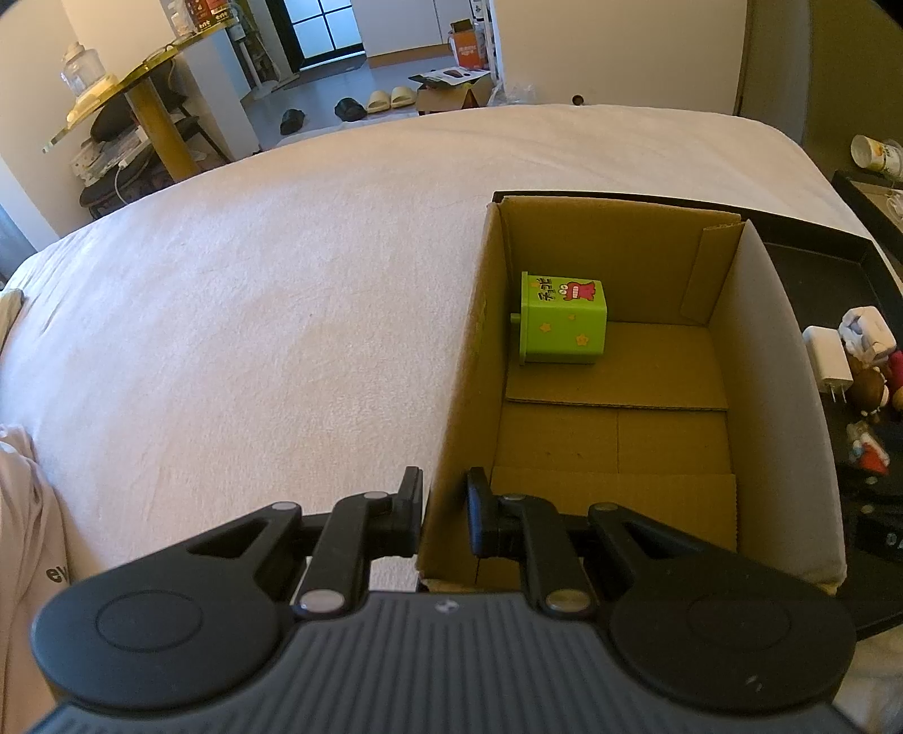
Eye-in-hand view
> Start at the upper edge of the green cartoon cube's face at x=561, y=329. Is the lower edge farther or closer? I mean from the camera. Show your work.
Normal (right, down, forward): (-0.12, 0.40, -0.91)
Result: farther
